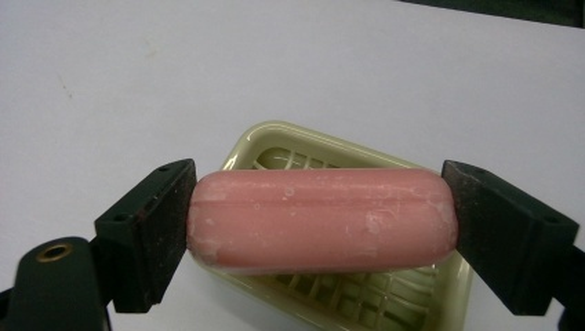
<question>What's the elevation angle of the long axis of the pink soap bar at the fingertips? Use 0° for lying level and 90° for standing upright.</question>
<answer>4 deg</answer>
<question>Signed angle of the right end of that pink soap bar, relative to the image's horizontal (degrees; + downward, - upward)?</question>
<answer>-1</answer>
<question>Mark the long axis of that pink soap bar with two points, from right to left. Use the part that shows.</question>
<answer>456,220 and 188,222</answer>
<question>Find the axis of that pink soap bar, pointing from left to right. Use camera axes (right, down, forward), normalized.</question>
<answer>[1.00, -0.01, -0.01]</answer>
